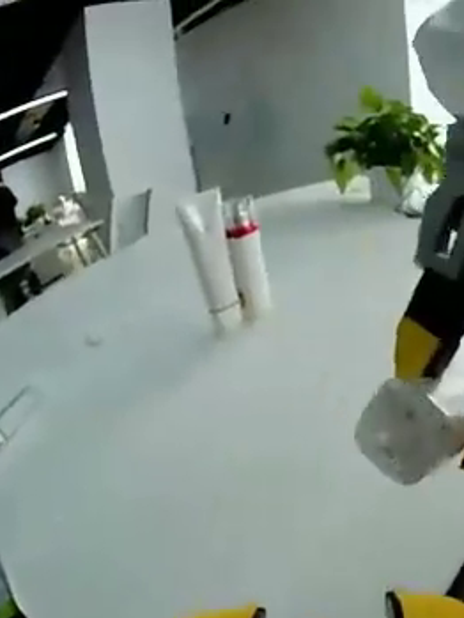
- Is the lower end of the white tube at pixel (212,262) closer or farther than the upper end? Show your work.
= Ends: lower (230,331); upper (197,193)
Axis, upper to lower (right, down, forward): x=0.23, y=0.89, z=0.38
Result: Farther
